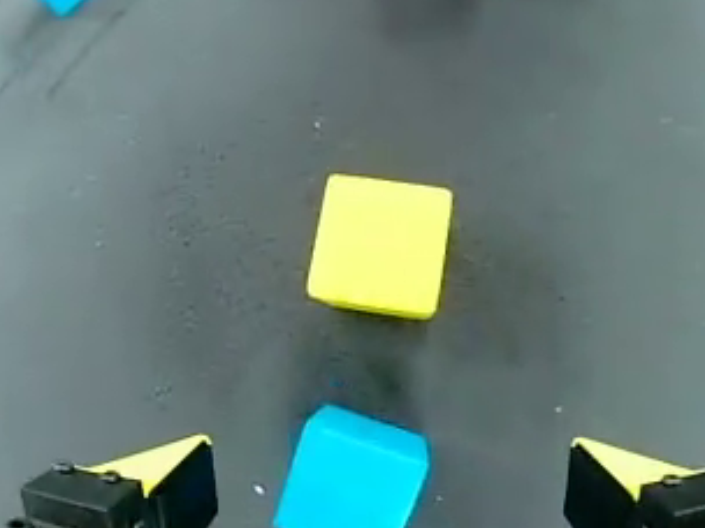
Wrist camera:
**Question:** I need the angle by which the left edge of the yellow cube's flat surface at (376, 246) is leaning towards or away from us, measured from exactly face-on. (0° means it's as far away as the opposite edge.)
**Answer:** 5° away.

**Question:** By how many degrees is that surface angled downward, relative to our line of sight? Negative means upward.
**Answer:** -12

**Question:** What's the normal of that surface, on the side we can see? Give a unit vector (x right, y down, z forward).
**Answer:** [-0.14, -0.17, -0.98]

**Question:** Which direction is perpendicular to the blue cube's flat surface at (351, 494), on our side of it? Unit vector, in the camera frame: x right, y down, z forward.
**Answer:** [-0.10, -0.17, -0.98]

